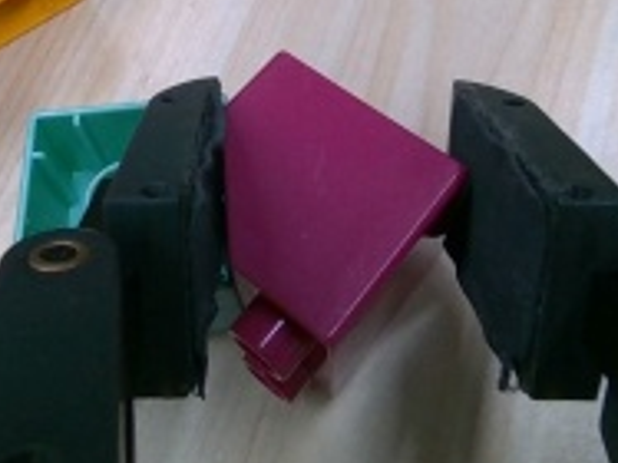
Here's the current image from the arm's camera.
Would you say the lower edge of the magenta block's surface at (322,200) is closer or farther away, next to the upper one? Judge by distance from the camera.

closer

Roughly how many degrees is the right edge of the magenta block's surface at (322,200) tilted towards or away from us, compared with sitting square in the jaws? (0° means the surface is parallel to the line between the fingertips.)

towards by 11 degrees

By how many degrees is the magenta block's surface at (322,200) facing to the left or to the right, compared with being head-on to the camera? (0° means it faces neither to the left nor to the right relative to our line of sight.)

left by 9 degrees

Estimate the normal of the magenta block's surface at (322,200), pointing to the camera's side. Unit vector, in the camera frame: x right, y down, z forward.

(-0.15, -0.40, -0.91)

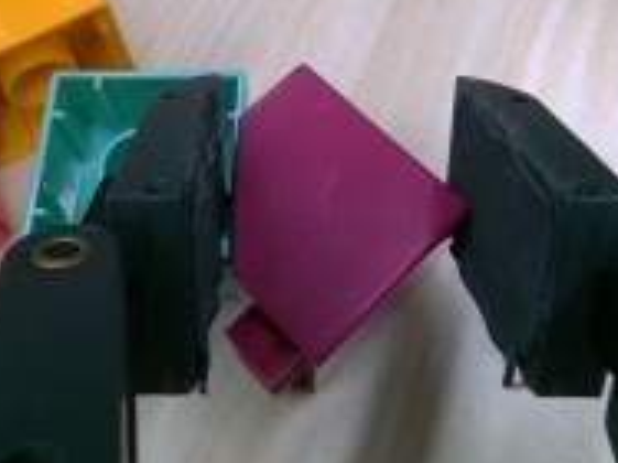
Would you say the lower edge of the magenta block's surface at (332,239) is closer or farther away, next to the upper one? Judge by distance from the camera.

closer

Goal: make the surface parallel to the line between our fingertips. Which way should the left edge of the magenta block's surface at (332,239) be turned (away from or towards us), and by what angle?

turn it away from us by 3 degrees

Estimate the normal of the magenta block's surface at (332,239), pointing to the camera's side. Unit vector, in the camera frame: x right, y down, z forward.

(0.09, -0.33, -0.94)

